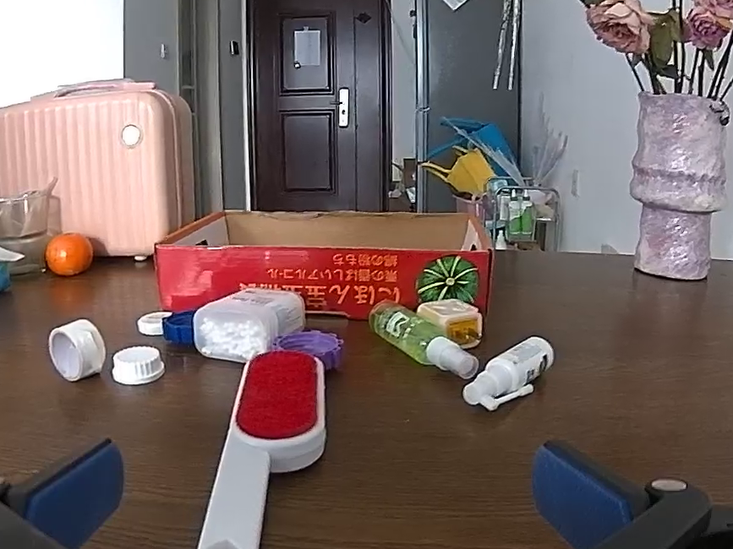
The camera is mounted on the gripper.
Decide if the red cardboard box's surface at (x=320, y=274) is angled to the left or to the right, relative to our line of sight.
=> To the left
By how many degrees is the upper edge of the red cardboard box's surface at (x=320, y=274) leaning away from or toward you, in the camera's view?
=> Toward me by 18°
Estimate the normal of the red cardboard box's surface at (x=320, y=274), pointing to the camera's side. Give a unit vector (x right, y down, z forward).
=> (-0.08, 0.30, -0.95)
